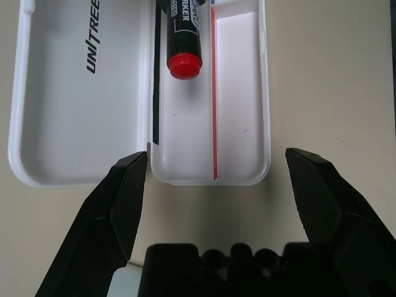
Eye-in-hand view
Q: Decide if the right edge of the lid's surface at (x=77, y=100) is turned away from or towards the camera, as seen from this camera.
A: Away from the camera
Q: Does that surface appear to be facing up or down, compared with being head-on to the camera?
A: Up
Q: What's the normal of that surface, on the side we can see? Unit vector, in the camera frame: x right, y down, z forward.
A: (0.88, -0.11, -0.46)
